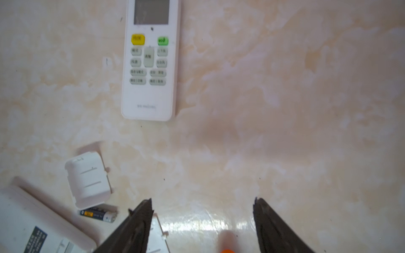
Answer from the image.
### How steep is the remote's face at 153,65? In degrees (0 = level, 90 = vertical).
0°

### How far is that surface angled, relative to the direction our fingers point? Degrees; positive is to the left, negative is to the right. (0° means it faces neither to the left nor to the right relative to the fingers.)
7

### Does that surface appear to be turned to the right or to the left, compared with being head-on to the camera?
To the left

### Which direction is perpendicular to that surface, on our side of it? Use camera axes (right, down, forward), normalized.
[-0.10, 0.00, -1.00]

